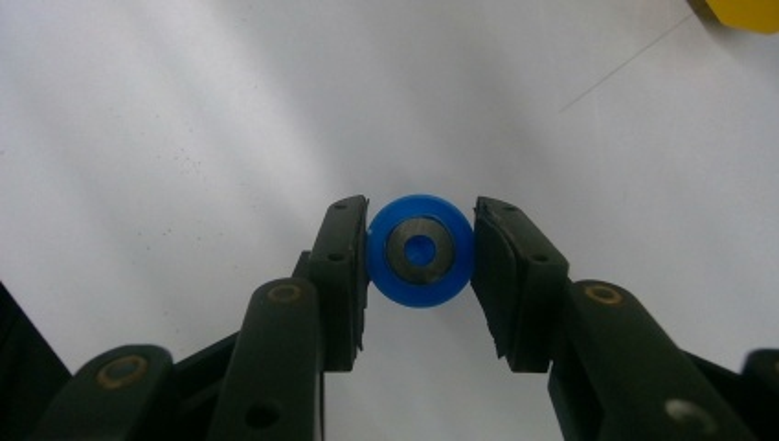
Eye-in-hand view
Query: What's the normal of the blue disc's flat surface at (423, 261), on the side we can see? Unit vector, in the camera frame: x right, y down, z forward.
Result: (0.13, -0.08, -0.99)
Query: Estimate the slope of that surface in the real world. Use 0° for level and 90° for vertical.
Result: 8°
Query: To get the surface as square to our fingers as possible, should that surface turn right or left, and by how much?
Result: Turn it left by 7°
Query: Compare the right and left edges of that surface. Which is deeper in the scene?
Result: Right
